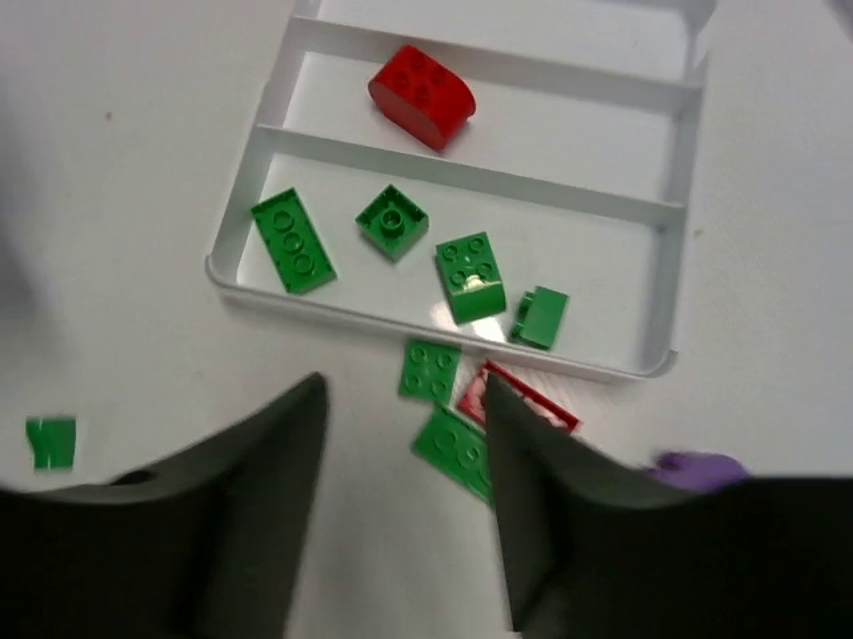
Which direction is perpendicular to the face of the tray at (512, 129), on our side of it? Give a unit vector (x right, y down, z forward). (-0.04, -0.20, -0.98)
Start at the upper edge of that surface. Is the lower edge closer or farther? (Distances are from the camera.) Closer.
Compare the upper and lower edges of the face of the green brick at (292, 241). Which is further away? Upper.
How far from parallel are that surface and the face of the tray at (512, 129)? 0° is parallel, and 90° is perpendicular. 1°.
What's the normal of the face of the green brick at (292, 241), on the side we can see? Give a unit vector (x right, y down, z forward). (-0.05, -0.21, -0.98)
